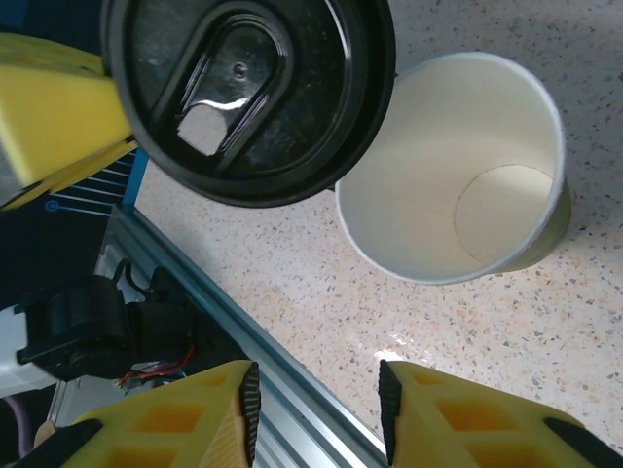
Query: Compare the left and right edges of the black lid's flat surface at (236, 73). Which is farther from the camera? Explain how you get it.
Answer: Normal (right, down, forward): x=-0.11, y=0.40, z=-0.91
Result: left
